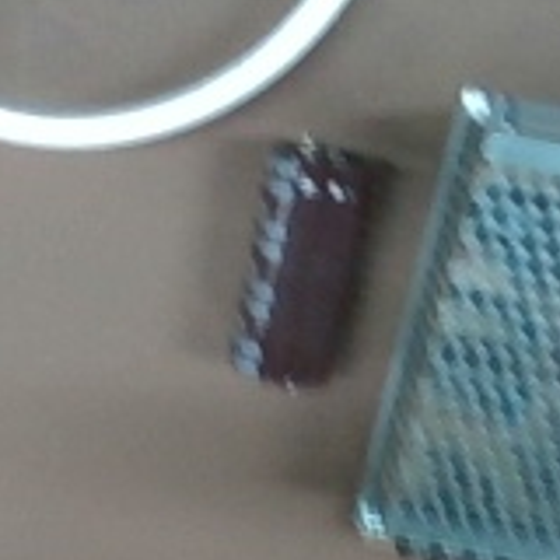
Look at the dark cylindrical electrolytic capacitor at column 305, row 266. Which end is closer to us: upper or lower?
Upper.
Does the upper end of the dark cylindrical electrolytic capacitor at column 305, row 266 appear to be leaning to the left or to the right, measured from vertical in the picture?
Right.
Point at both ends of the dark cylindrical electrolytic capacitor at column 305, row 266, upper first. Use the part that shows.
column 333, row 145 and column 277, row 385
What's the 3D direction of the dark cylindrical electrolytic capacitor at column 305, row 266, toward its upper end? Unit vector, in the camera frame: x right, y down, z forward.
[0.21, -0.94, -0.26]
